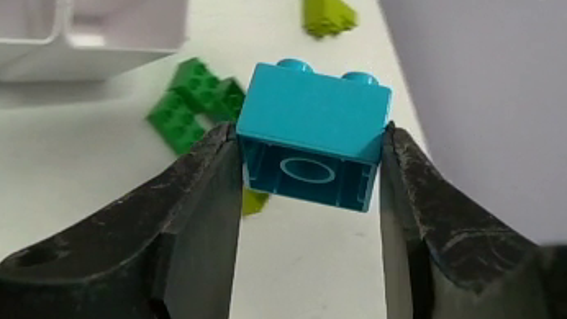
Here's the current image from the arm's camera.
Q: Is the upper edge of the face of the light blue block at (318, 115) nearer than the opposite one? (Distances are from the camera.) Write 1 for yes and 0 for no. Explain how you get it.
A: Normal (right, down, forward): (-0.01, -0.43, -0.90)
Result: 0
